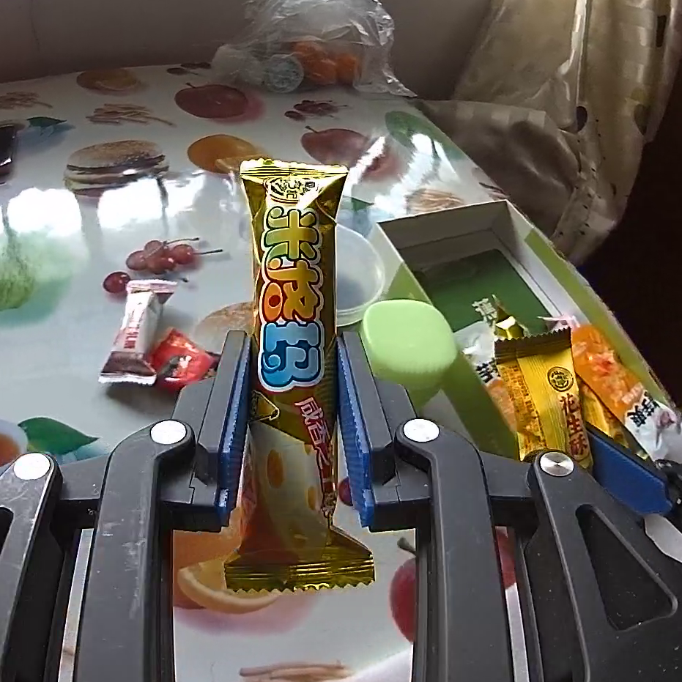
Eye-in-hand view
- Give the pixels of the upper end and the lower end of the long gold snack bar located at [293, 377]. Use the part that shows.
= [295, 159] and [290, 591]
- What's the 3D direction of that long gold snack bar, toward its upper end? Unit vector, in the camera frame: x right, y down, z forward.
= [-0.03, -0.96, 0.29]
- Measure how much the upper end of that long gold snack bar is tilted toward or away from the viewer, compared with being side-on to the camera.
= Away by 16 degrees
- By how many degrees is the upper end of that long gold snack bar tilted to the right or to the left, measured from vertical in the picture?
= Right by 1 degree
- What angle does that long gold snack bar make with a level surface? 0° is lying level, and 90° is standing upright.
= 16 degrees
